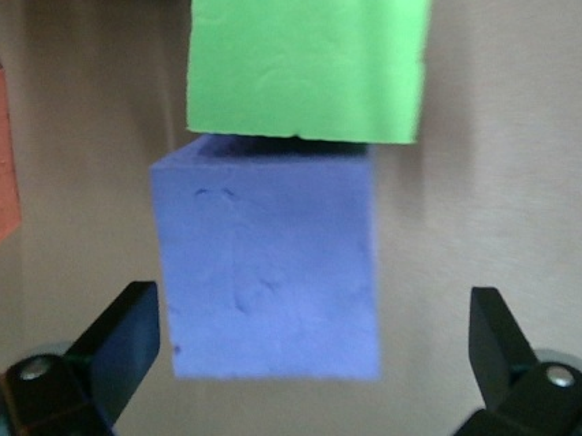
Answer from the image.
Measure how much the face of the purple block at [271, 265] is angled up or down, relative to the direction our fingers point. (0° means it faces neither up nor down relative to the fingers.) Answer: 4° down.
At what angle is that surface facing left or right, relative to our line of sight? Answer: 11° left.
